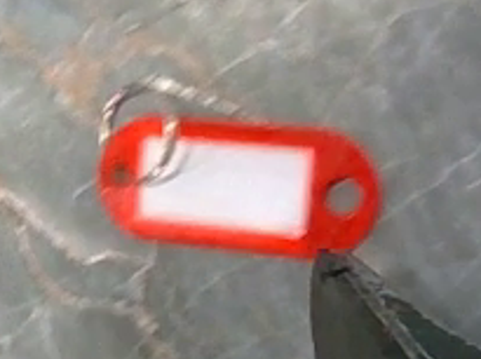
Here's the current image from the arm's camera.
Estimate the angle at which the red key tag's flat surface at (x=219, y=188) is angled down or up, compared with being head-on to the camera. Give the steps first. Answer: Normal (right, down, forward): x=-0.25, y=-0.04, z=-0.97
Result: up by 2 degrees
